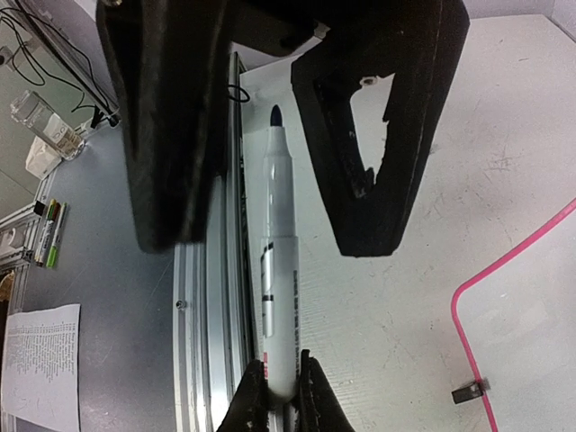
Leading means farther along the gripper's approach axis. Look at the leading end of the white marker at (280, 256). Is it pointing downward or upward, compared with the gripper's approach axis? Up.
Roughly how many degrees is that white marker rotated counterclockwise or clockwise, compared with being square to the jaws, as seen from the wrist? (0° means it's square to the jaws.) 0 degrees.
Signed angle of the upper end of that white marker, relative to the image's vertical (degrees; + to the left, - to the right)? 0
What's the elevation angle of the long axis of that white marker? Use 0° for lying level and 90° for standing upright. 21 degrees.
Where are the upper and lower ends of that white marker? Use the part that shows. (280, 105) and (281, 408)
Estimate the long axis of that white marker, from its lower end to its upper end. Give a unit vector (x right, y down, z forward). [-0.01, -0.99, 0.10]
